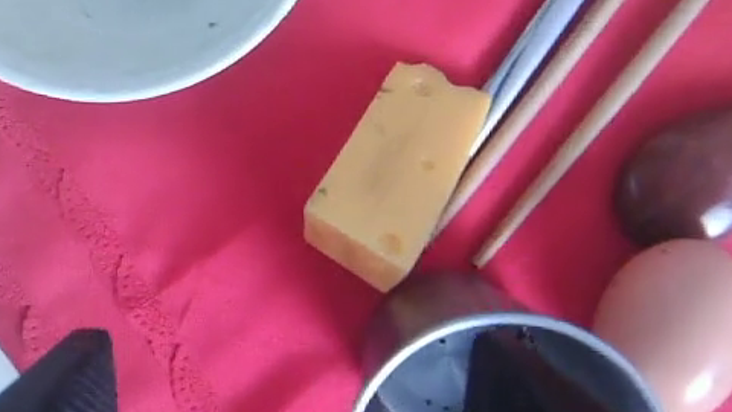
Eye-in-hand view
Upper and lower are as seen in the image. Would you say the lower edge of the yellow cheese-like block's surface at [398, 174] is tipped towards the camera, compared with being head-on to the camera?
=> Yep.
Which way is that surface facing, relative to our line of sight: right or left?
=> Right.
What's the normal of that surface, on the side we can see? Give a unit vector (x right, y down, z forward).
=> [0.24, -0.50, -0.83]
